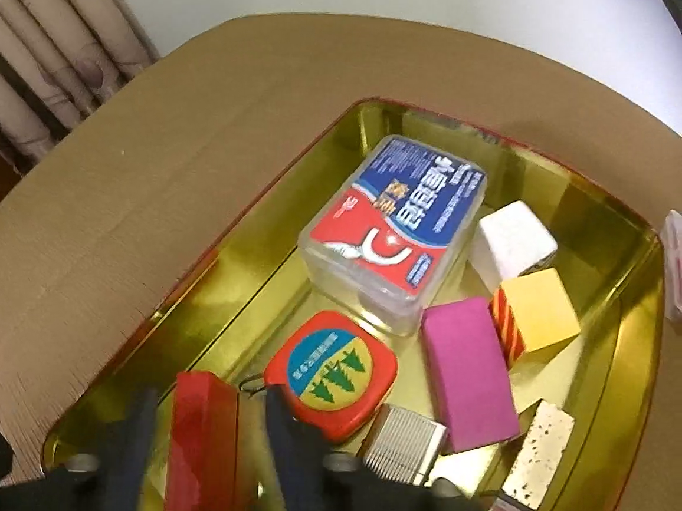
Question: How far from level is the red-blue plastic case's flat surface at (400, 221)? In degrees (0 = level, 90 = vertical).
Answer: 2 degrees

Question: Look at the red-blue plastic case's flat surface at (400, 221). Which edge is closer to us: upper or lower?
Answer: the lower edge

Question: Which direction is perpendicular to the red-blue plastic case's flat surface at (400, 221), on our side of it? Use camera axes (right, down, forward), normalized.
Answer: [-0.06, -0.52, -0.85]

